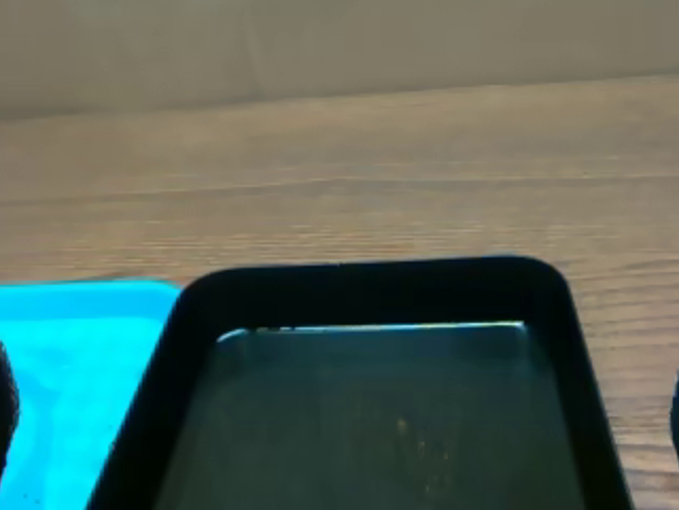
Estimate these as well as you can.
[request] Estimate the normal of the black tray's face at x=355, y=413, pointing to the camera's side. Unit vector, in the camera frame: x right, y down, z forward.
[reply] x=-0.12, y=-0.79, z=-0.60
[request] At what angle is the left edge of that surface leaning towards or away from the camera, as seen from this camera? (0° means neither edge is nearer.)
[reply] away by 8 degrees
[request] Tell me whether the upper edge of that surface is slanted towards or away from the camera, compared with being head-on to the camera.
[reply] away
